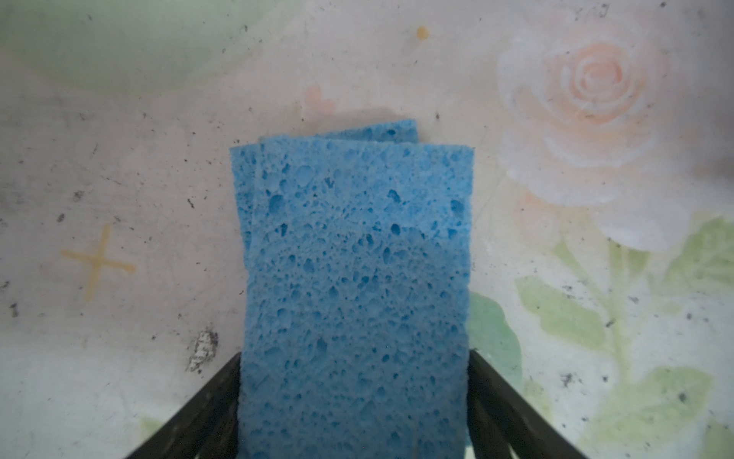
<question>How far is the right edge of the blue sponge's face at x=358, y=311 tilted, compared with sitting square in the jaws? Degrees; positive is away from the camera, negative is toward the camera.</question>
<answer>0</answer>
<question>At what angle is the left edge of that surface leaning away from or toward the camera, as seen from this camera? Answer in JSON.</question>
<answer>{"direction": "toward", "degrees": 1}</answer>
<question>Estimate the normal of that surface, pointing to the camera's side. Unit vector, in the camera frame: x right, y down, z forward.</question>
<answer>(0.05, -0.05, -1.00)</answer>
